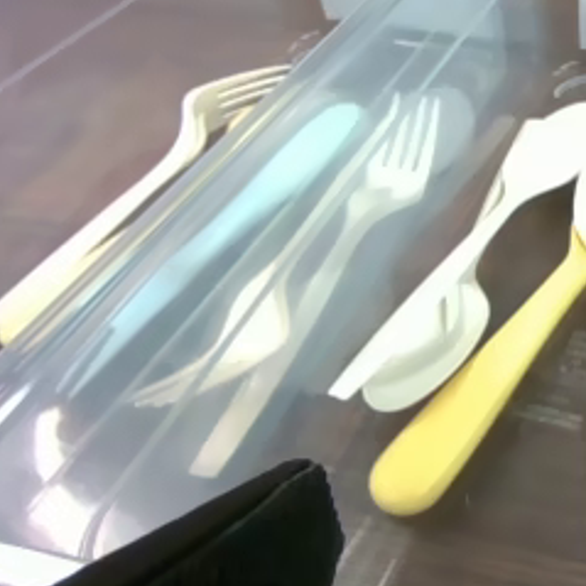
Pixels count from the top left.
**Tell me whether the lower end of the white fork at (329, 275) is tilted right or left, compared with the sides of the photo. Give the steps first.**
Ends: lower (200, 477); upper (442, 101)
Result: left

